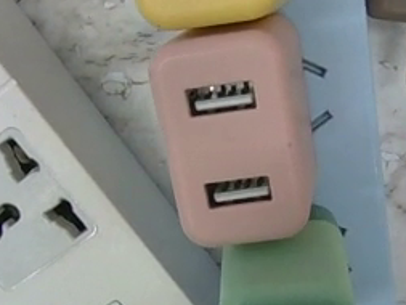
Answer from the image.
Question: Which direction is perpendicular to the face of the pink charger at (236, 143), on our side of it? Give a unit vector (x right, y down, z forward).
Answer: (-0.17, 0.24, -0.95)

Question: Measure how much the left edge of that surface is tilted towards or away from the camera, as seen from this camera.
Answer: 8 degrees away from the camera

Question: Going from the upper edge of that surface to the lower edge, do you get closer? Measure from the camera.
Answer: No

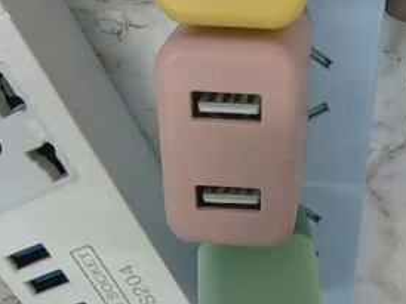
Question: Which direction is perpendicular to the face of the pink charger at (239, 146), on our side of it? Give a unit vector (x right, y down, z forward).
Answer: (-0.16, 0.39, -0.91)

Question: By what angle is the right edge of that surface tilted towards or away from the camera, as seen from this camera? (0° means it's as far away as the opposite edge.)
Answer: 7 degrees towards the camera

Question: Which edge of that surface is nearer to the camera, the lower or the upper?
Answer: The upper edge

